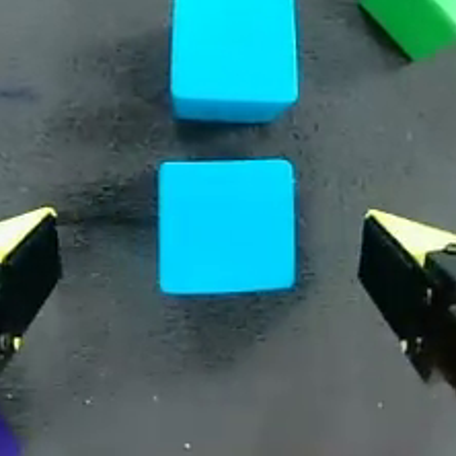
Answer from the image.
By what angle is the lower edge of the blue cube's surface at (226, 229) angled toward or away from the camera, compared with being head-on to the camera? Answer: 4 degrees away from the camera.
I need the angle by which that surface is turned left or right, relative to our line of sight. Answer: 7 degrees right.
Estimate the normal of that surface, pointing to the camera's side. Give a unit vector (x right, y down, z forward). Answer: (0.12, 0.07, -0.99)
